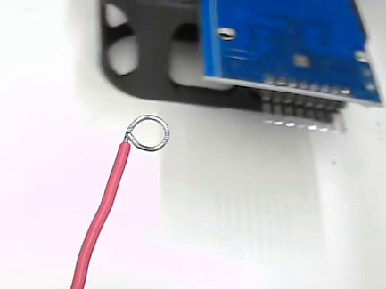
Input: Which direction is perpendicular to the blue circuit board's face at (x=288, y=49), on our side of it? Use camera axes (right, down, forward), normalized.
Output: (0.13, -0.62, -0.77)
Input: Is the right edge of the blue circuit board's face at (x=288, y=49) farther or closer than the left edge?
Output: Farther
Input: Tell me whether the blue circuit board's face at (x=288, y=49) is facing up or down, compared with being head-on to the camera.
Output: Up
